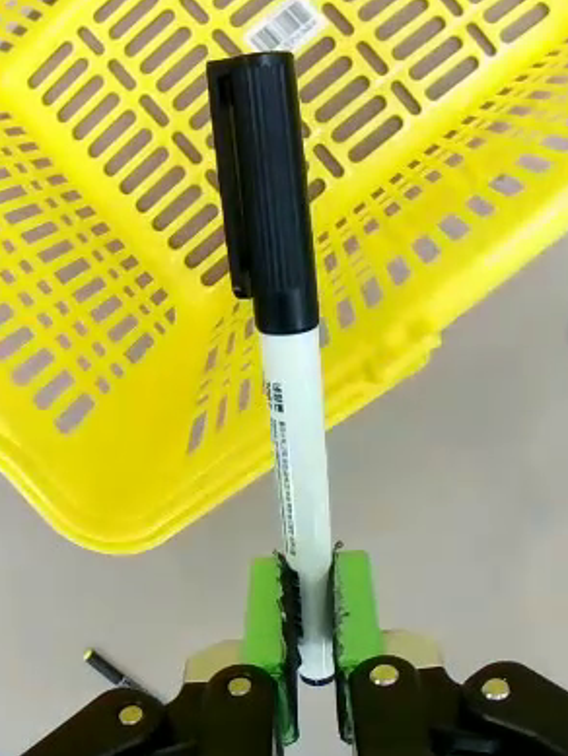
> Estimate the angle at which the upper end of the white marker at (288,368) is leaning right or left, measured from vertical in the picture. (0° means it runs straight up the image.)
Left by 8 deg.
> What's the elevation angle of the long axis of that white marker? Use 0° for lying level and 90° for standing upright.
1 deg.
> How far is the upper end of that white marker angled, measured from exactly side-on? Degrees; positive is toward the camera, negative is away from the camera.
23
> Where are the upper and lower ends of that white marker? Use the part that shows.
(244,55) and (329,682)
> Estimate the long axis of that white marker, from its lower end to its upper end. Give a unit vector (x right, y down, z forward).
(-0.13, -0.93, -0.33)
